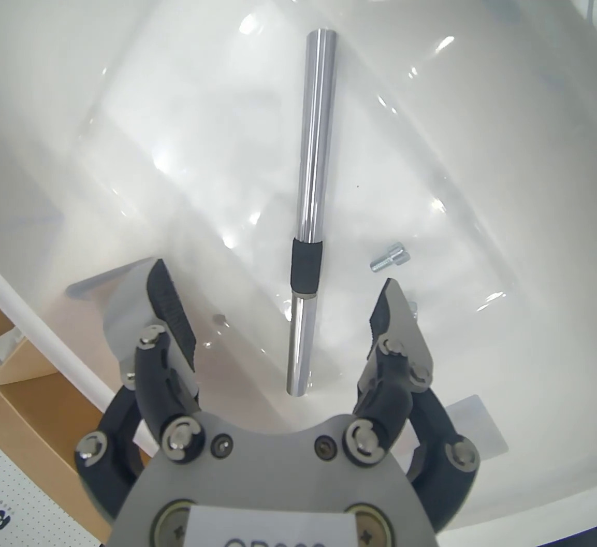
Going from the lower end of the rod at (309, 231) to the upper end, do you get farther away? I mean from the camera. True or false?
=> False
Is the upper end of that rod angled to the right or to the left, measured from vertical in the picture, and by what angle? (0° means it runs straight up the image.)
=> 4° to the right
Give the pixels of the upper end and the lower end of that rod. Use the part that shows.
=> (322, 29) and (296, 396)
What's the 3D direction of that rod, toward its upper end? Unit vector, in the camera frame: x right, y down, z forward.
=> (0.06, -0.94, -0.33)
